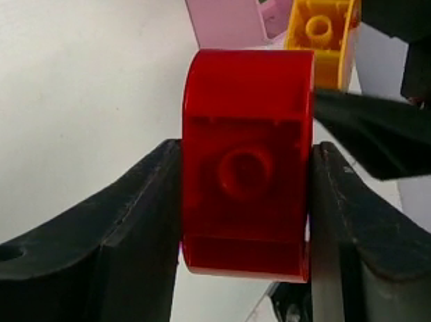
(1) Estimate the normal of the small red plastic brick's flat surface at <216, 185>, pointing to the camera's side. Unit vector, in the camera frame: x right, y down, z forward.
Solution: [-0.19, 0.21, -0.96]
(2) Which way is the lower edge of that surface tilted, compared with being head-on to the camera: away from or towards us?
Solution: away from us
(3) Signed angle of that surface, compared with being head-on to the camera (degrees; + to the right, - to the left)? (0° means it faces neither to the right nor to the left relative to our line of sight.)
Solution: -11
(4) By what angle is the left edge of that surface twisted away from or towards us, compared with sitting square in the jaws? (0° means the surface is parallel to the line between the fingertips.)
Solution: away from us by 6 degrees
